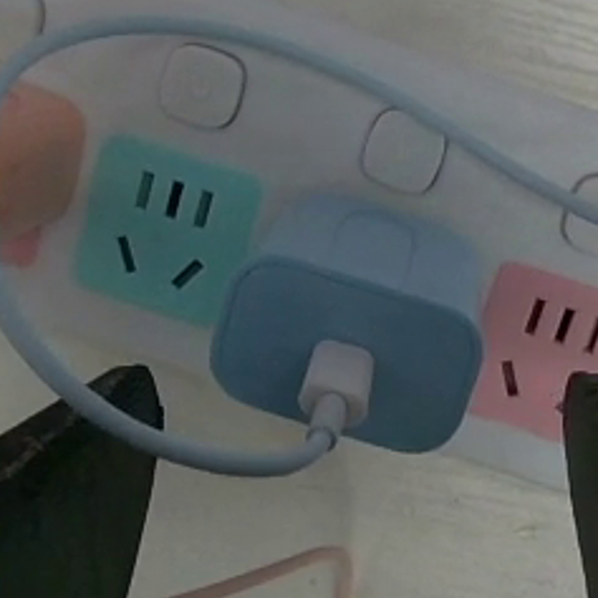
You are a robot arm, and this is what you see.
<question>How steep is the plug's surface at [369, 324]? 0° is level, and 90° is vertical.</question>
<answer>2°</answer>
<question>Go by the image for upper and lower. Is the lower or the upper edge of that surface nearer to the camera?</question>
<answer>upper</answer>
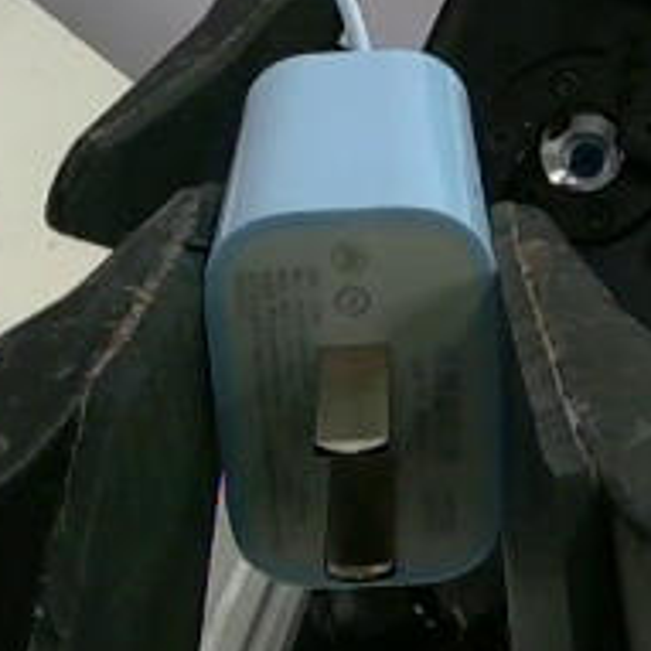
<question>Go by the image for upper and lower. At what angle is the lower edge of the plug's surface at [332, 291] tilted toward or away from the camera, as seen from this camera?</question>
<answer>away by 27°</answer>
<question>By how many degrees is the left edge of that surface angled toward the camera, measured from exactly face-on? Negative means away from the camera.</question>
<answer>-2</answer>
